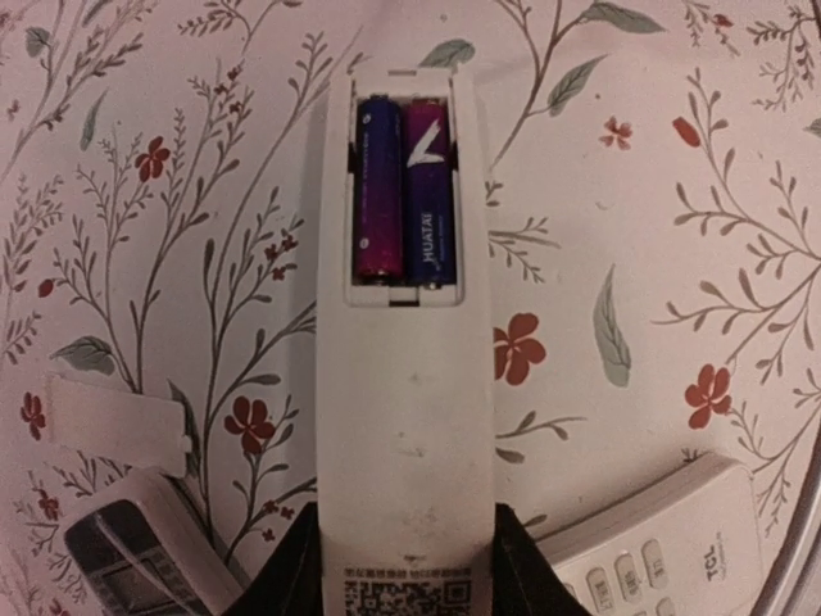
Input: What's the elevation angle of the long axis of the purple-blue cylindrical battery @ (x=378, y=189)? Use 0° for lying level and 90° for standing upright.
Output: 8 degrees
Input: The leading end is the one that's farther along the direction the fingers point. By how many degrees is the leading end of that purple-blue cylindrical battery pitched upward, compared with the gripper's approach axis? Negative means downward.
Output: 54
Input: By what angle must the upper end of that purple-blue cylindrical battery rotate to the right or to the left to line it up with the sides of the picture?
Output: turn it to the left by 1 degree
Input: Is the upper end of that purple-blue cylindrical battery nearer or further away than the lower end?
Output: further away
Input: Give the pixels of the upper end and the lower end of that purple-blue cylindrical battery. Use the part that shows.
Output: (x=379, y=96) and (x=377, y=283)
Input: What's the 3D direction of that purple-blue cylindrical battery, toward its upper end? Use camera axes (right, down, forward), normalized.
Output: [-0.01, -0.99, 0.17]
